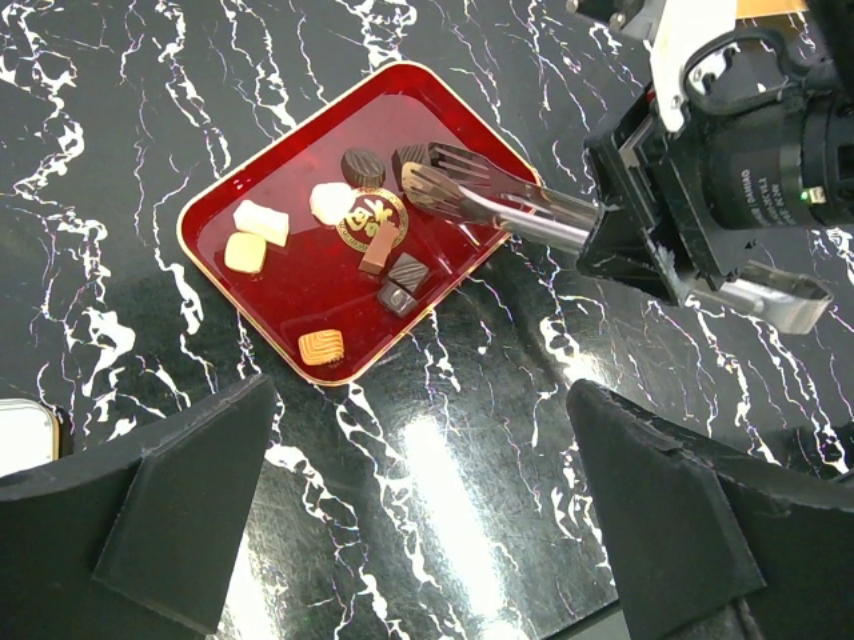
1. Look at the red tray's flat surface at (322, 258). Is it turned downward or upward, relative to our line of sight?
Up
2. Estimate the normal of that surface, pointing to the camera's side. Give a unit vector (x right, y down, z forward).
(0.18, -0.27, -0.95)
